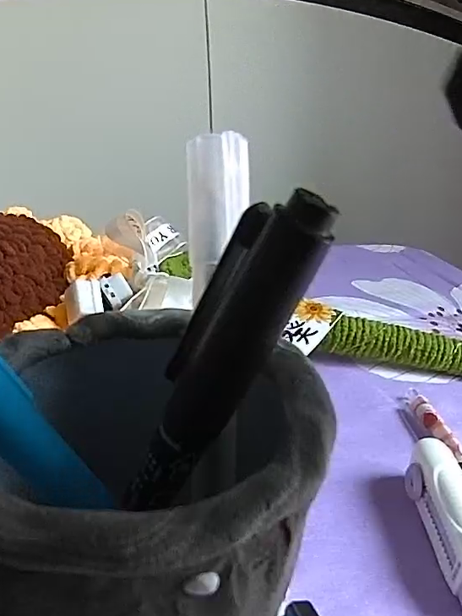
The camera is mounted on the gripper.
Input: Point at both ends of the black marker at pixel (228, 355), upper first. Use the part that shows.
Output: (312, 192) and (140, 518)
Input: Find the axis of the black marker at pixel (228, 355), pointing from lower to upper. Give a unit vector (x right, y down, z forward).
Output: (0.41, -0.82, -0.40)
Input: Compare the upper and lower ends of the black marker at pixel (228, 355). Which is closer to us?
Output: Upper
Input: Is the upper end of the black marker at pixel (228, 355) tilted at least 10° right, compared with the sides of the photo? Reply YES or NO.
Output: YES
